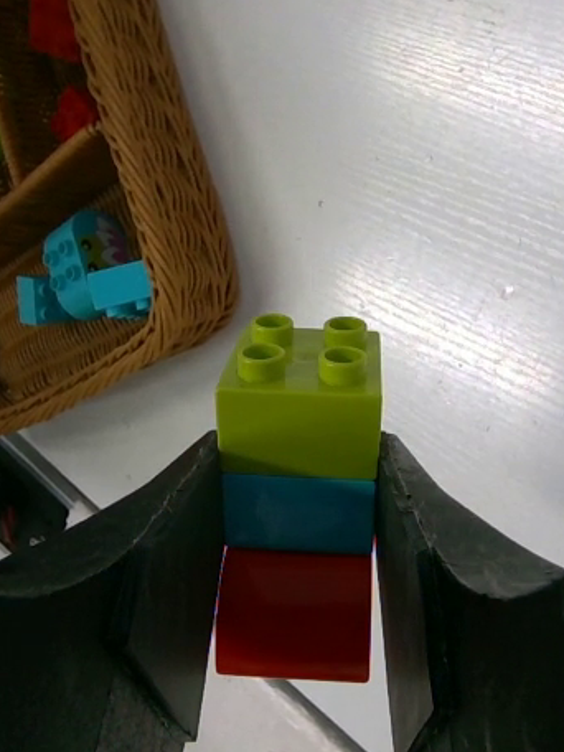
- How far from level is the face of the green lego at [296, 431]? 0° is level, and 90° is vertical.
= 32°
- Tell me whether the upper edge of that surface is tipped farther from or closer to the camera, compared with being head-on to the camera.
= closer
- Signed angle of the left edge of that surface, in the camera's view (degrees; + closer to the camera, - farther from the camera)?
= -7
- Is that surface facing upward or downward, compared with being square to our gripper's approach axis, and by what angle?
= 30° up
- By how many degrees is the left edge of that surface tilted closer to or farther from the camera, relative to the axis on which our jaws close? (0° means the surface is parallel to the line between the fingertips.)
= 3° farther
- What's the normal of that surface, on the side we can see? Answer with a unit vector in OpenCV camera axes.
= x=-0.13, y=0.36, z=-0.93
